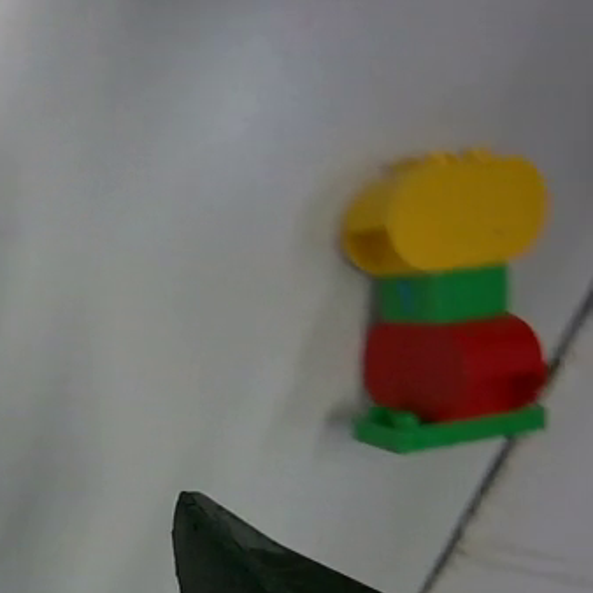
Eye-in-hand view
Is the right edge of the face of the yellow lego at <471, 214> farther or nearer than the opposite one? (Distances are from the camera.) Farther
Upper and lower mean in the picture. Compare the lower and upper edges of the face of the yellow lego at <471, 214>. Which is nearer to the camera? Upper
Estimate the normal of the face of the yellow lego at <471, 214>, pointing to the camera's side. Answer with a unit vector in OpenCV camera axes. [0.41, 0.30, -0.86]
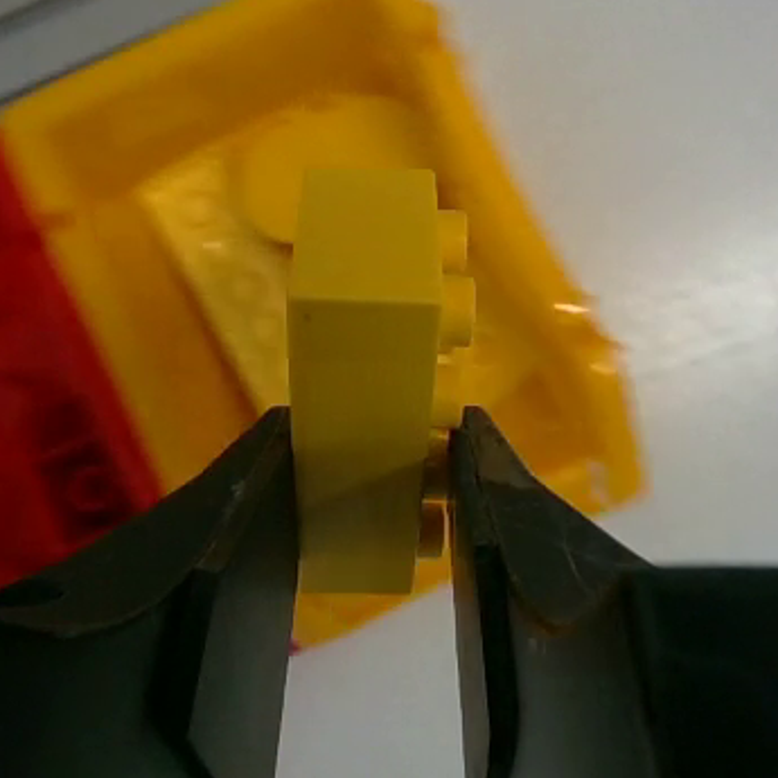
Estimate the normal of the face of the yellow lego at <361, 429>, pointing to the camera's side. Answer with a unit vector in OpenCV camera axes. [0.01, 0.69, -0.72]
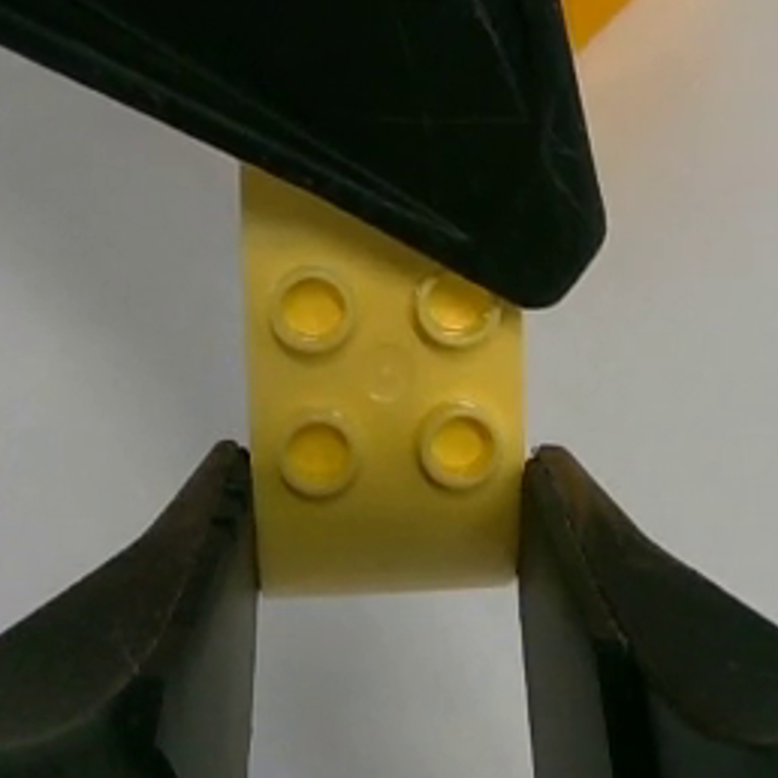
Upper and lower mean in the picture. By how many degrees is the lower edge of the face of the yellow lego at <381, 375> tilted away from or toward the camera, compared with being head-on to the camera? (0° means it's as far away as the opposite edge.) Away by 13 deg
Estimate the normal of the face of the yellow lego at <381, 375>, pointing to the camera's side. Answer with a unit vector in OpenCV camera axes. [0.03, 0.24, -0.97]
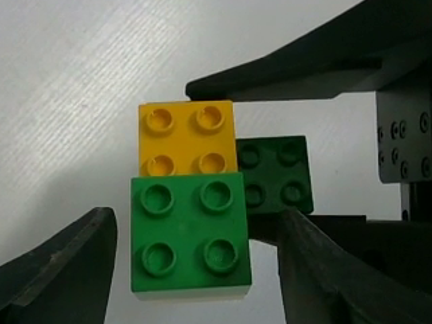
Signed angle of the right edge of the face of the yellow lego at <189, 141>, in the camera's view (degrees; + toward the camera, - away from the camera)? 0
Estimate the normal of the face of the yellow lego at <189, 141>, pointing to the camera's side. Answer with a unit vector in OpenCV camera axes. [0.04, -0.31, -0.95]
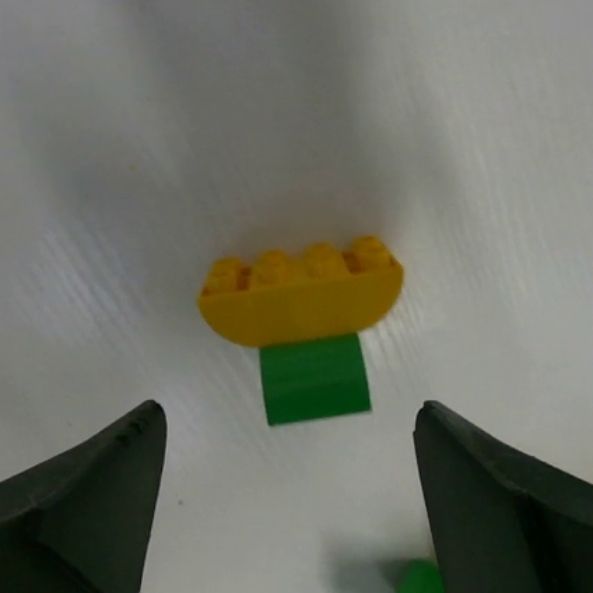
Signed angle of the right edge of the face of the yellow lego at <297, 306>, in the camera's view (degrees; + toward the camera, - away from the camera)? -3
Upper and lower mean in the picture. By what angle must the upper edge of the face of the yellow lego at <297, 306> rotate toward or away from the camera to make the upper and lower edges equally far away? Turn it away from the camera by 20 deg
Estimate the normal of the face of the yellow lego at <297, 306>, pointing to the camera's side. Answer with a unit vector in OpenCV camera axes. [0.05, 0.32, -0.95]
